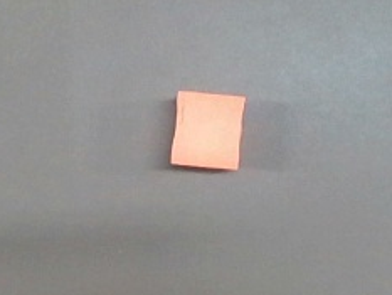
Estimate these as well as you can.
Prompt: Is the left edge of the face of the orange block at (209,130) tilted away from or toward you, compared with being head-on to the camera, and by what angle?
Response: 2° away

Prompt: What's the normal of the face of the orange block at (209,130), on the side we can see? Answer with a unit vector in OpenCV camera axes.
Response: [-0.05, 0.02, -1.00]

